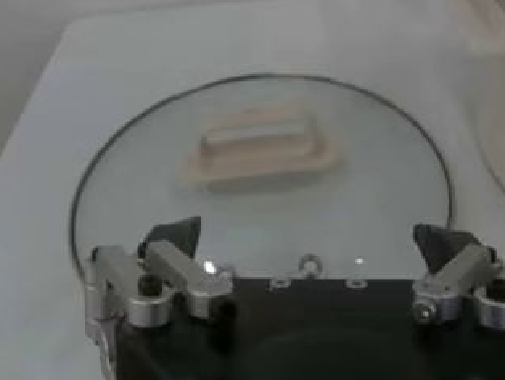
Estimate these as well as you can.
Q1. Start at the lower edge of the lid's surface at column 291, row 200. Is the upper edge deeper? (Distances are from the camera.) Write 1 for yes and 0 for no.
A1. 1

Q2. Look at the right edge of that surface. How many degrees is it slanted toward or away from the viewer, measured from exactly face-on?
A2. 4 degrees toward

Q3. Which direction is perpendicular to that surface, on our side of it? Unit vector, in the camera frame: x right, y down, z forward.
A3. (-0.10, -0.67, -0.73)

